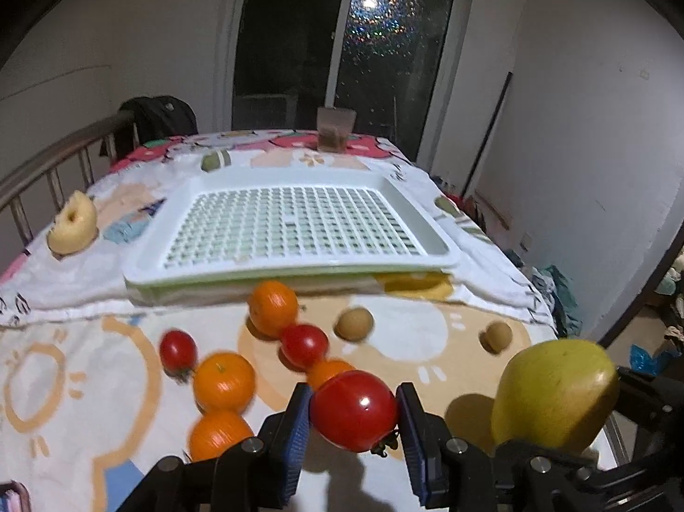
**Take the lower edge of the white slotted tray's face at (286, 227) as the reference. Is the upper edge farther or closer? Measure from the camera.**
Farther

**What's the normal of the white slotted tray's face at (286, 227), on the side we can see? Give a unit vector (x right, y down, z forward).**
[0.12, -0.82, -0.56]

